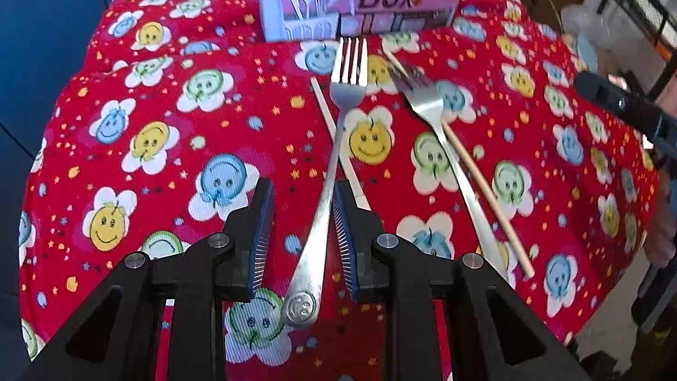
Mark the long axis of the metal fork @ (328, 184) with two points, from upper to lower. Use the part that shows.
(355, 37) and (295, 327)
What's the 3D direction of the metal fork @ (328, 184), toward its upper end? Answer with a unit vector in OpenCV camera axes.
x=0.16, y=-0.90, z=0.40
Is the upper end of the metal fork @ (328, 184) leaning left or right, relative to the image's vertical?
right
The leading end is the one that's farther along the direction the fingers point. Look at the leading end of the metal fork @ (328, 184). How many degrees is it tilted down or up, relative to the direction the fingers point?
36° up
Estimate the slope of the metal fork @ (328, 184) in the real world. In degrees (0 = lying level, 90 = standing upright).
0°
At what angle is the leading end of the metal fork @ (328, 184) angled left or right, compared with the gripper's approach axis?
16° right
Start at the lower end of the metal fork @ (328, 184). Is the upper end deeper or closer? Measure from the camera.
deeper
